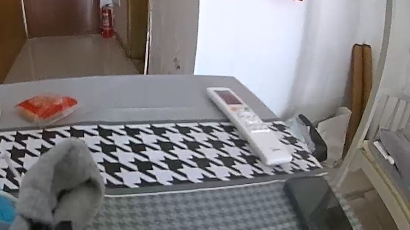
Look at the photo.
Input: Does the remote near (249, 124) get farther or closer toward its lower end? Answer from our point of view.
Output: closer
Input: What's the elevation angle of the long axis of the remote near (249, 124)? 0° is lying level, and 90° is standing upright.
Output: 0°
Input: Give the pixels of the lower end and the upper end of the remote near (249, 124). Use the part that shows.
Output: (284, 168) and (210, 83)
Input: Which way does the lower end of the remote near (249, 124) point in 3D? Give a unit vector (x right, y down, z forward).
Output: (0.42, 0.51, -0.75)
